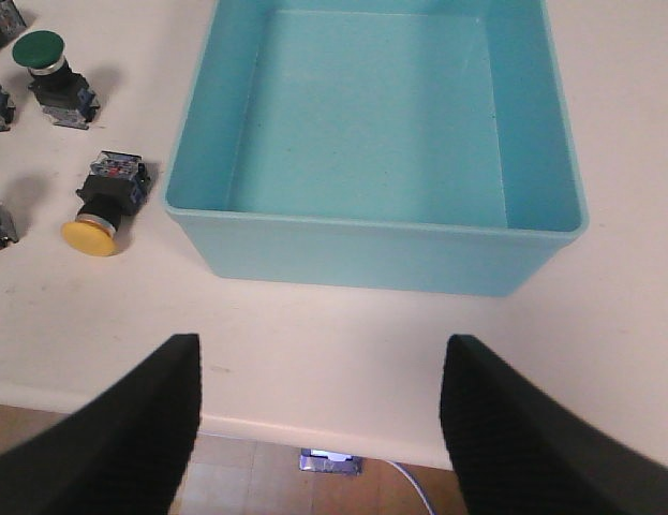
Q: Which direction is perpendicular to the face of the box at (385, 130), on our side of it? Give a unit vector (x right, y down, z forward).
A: x=0.01, y=-0.47, z=-0.88
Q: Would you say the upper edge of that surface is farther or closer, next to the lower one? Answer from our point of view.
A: farther
